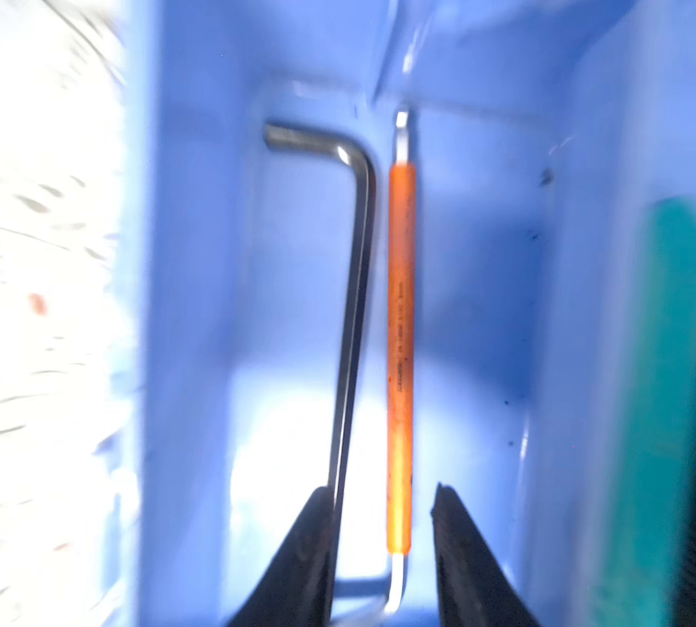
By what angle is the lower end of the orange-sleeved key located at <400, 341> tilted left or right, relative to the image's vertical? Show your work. Ends: lower <397, 554>; upper <402, 147>
Result: 1° left
